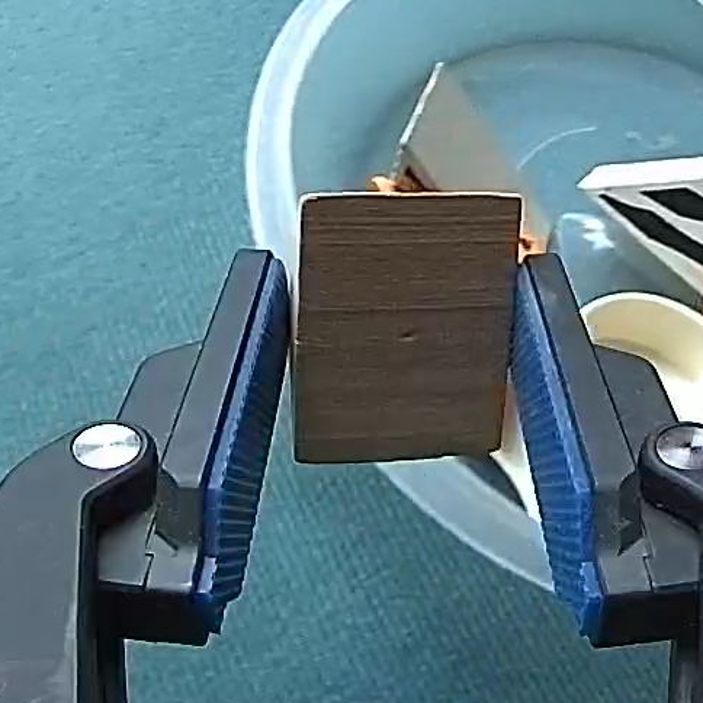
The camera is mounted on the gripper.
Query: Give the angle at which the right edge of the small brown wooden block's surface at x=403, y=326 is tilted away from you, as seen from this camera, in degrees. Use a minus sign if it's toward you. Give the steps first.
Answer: Normal (right, down, forward): (0.04, 0.40, -0.92)
Result: 6
